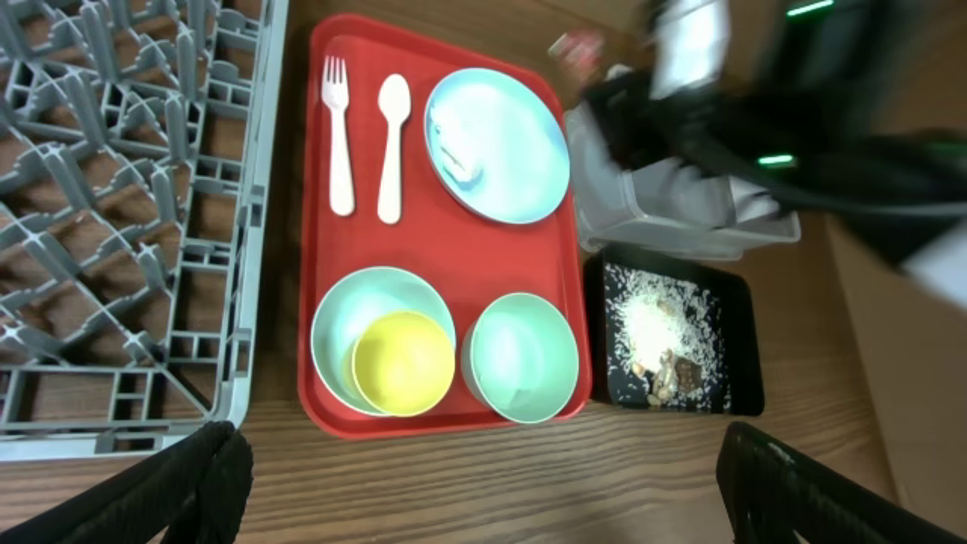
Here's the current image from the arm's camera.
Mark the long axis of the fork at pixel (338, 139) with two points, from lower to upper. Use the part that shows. (343, 215) and (334, 57)
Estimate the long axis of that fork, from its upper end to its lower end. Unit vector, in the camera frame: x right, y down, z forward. (0.12, 0.97, -0.22)
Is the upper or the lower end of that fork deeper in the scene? upper
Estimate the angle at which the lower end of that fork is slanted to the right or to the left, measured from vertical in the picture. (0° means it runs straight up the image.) 3° right
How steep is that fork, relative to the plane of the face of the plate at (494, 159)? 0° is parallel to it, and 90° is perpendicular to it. 1°
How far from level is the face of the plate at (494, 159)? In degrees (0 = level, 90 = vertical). 0°
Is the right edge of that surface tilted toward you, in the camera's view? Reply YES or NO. NO
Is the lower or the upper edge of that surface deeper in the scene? upper
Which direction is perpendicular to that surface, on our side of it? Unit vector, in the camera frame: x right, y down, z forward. (0.48, -0.24, -0.85)
